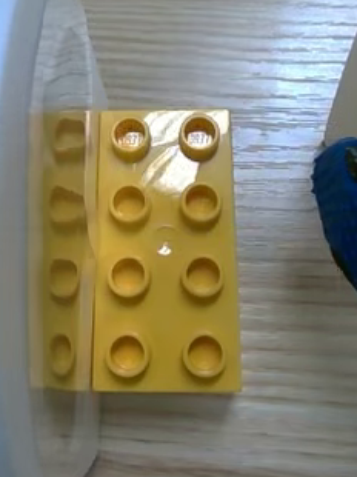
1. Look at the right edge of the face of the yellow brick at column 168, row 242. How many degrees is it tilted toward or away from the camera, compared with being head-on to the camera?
0 deg
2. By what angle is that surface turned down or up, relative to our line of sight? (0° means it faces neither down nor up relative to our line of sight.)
6 deg up
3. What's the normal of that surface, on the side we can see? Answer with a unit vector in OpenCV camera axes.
(0.02, -0.11, -0.99)
